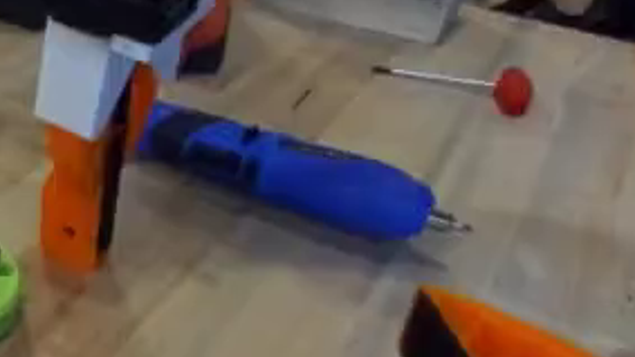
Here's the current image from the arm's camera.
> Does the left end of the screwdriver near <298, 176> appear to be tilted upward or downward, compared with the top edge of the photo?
Upward.
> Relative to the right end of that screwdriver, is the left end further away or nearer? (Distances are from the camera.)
Further away.
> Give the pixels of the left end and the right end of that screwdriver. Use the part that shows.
<143, 126> and <469, 230>
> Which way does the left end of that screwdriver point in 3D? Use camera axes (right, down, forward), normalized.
[-0.93, -0.32, 0.19]
